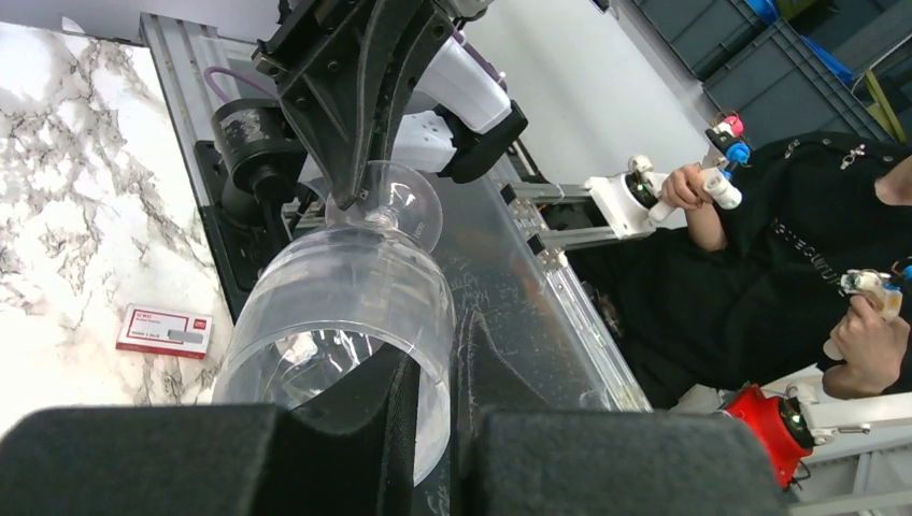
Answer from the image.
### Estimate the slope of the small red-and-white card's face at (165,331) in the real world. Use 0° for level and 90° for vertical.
2 degrees

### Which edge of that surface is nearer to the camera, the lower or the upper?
Lower

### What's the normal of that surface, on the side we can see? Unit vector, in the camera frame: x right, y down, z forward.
x=0.53, y=-0.51, z=-0.68

